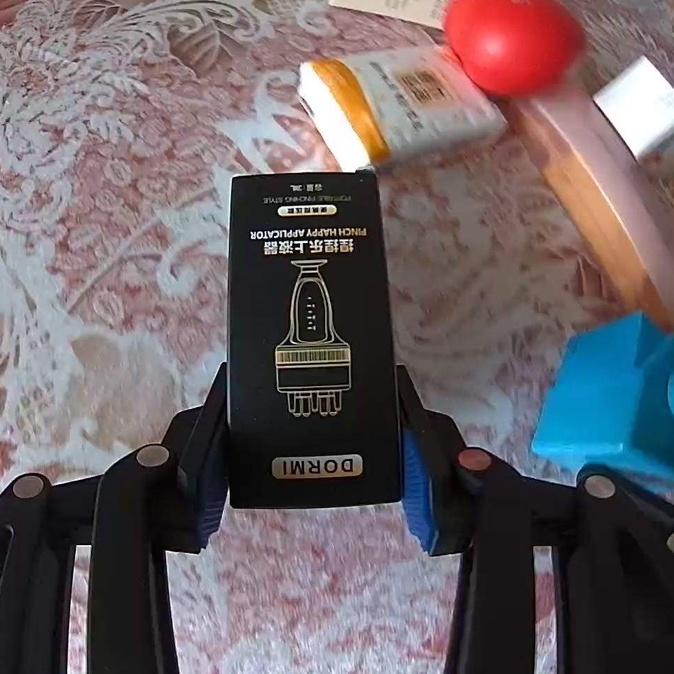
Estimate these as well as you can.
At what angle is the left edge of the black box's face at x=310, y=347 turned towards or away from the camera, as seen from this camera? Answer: 1 degree towards the camera
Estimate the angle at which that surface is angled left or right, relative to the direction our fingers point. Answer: 1 degree right
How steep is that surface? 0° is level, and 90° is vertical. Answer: 8 degrees
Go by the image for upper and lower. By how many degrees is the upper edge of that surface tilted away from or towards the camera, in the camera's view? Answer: 8 degrees away from the camera
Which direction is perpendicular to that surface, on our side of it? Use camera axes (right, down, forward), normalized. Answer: x=0.08, y=-0.16, z=-0.98
